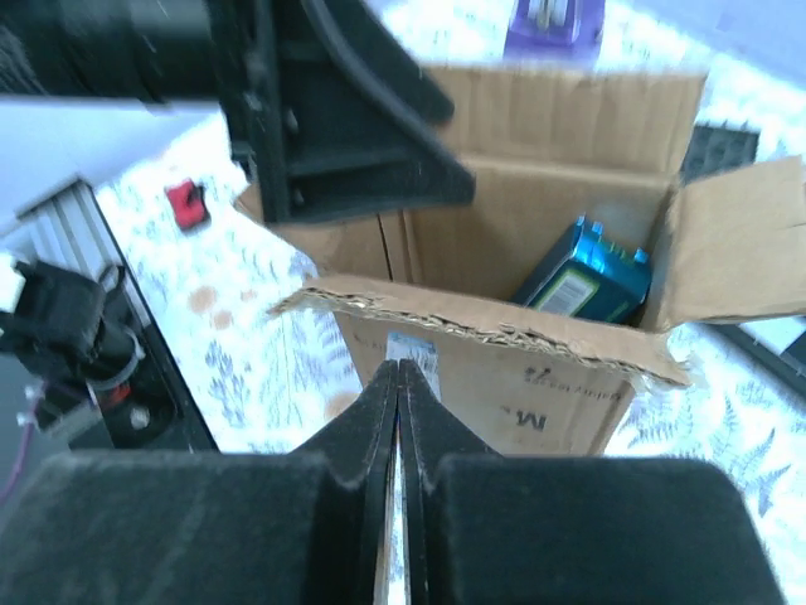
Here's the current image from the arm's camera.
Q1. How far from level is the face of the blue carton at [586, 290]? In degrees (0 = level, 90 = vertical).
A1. 65 degrees

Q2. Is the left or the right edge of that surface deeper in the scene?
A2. left

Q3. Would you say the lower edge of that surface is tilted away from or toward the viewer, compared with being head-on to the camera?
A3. away

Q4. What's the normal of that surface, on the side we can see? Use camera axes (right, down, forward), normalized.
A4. (-0.43, 0.56, -0.71)

